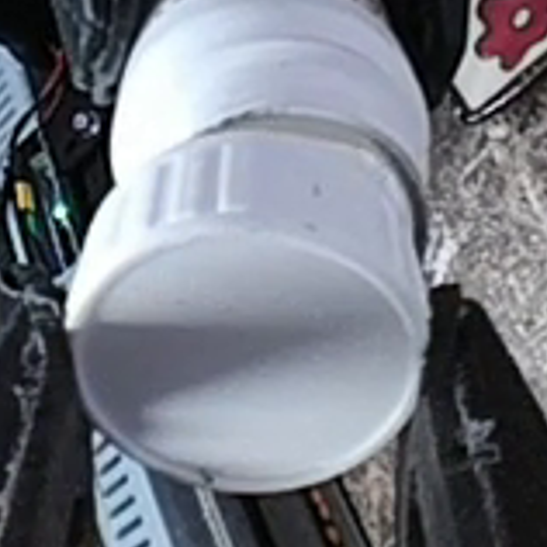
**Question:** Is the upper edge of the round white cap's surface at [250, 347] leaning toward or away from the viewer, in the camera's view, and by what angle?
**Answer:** toward by 37 degrees

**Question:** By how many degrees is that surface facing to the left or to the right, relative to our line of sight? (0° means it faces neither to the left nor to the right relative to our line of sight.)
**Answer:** 0 degrees

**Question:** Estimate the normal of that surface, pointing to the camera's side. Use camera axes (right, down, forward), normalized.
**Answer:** [0.01, 0.55, -0.83]

